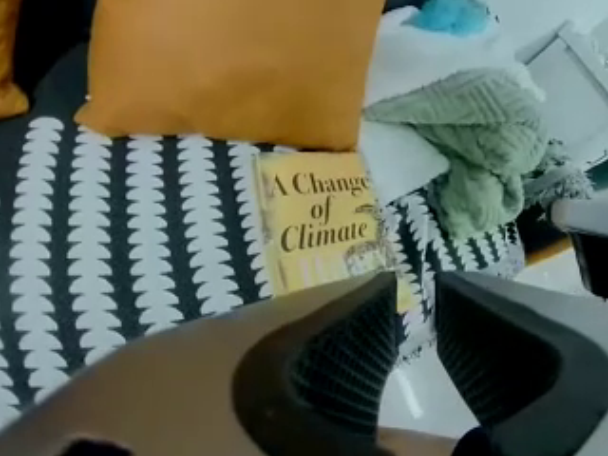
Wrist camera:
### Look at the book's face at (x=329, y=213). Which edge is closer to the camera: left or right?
Left

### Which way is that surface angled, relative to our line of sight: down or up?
Up

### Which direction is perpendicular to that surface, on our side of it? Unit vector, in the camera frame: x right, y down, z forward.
(0.29, -0.30, -0.91)

